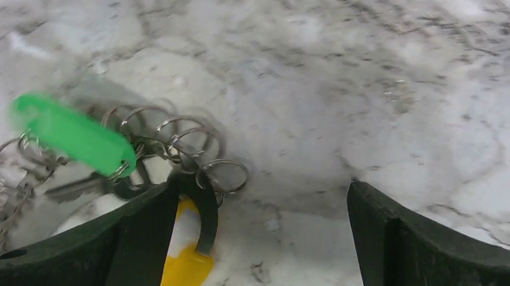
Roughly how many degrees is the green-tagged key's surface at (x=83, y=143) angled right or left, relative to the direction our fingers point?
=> Left by 5°
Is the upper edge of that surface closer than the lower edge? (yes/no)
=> Yes
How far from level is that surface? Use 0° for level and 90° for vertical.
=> 1°
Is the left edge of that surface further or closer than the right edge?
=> Further
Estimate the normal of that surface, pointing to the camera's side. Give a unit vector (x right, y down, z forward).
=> x=-0.11, y=0.34, z=-0.93
